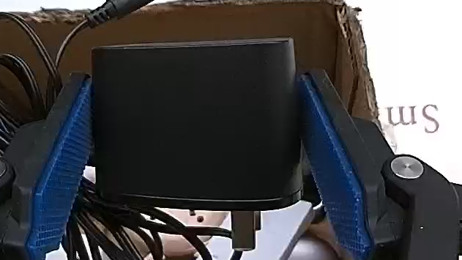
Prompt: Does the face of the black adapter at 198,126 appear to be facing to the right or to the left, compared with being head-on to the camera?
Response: left

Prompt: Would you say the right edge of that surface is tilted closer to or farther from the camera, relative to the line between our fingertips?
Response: closer

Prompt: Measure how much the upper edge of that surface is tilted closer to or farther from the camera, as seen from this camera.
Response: closer by 5°

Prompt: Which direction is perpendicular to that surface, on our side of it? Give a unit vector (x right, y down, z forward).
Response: (-0.11, 0.09, -0.99)

